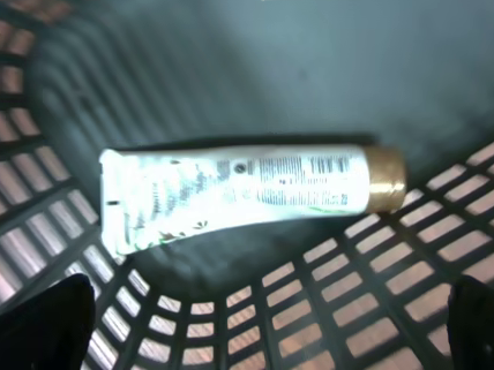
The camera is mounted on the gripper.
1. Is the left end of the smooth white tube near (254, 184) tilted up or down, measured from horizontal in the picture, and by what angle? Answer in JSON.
{"direction": "down", "degrees": 8}
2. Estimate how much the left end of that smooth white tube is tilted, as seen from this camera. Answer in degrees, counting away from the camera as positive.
6
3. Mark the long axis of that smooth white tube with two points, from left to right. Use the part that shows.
(99, 205) and (404, 164)
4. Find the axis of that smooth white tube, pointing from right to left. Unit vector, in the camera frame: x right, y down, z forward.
(-0.99, 0.13, 0.10)
